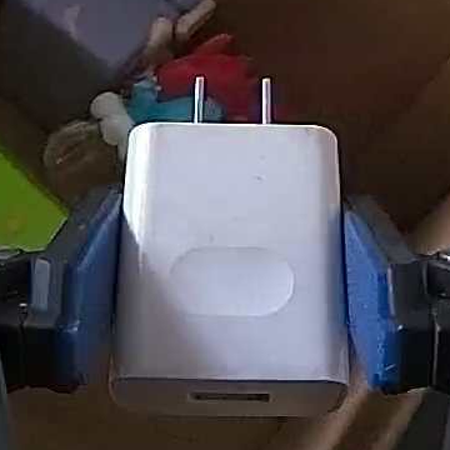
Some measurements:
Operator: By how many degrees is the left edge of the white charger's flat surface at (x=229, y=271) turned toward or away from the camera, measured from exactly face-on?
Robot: Toward by 4°
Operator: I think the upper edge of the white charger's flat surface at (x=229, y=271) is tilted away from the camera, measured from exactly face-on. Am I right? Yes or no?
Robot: Yes
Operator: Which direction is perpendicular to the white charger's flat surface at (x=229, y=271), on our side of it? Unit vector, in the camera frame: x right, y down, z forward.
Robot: x=0.06, y=-0.49, z=-0.87
